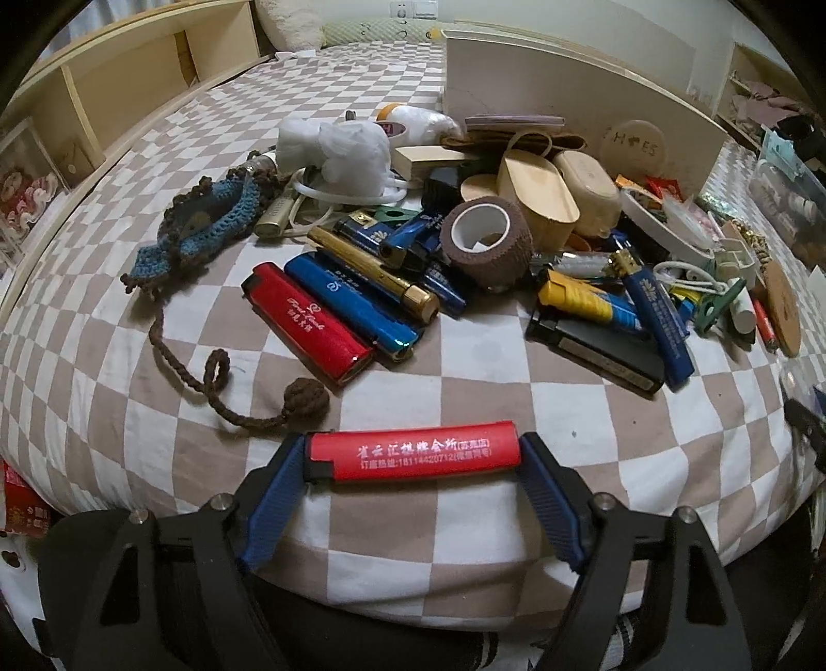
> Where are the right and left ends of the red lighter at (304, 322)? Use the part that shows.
(359, 373) and (252, 270)
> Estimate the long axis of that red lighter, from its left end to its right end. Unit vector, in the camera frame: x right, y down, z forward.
x=0.74, y=0.58, z=-0.33
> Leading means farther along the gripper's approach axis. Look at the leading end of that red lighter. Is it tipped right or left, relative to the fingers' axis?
left
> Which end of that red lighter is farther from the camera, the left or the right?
left
